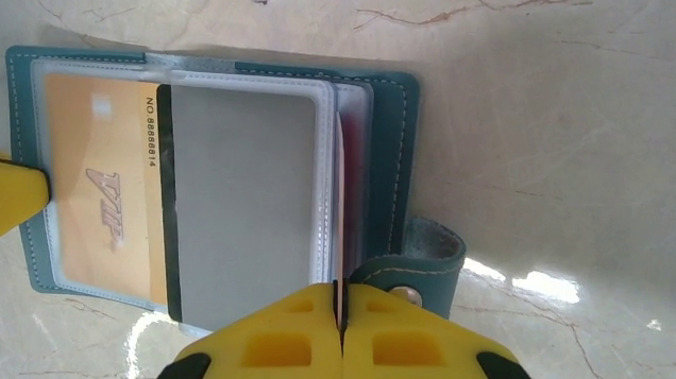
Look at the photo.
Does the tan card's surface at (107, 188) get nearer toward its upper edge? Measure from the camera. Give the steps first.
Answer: Normal (right, down, forward): [-0.33, 0.29, -0.90]
Result: yes
